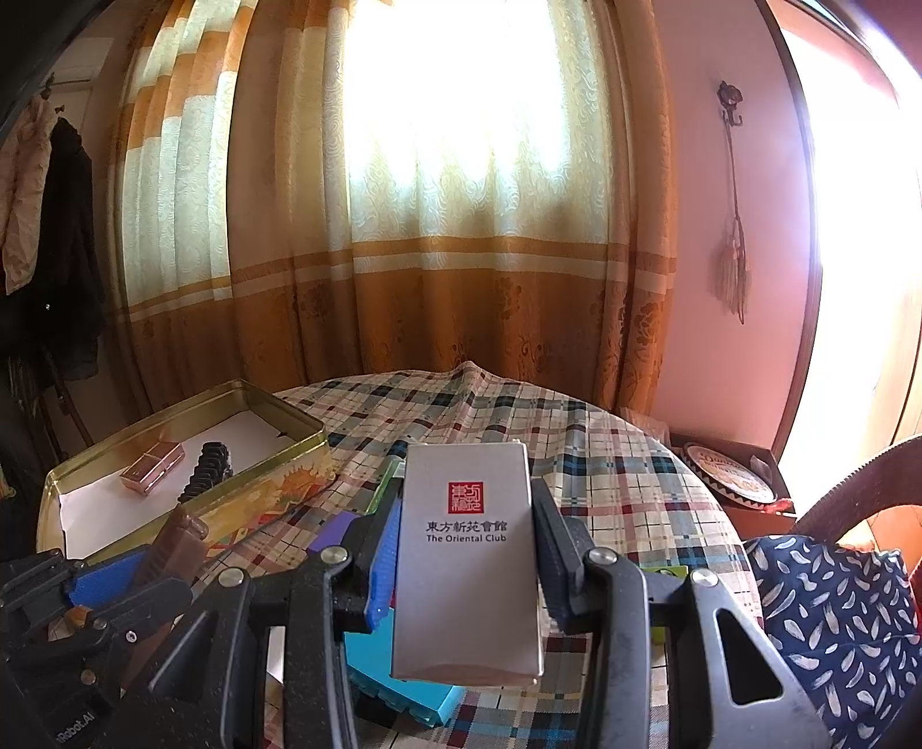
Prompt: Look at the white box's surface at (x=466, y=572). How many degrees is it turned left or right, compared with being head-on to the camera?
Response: 4 deg left

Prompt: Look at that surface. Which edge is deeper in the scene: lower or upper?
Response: the upper edge

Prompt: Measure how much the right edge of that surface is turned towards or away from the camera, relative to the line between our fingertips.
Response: 4 deg towards the camera

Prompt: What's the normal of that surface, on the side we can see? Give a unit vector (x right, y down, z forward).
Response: [-0.08, -0.69, -0.72]

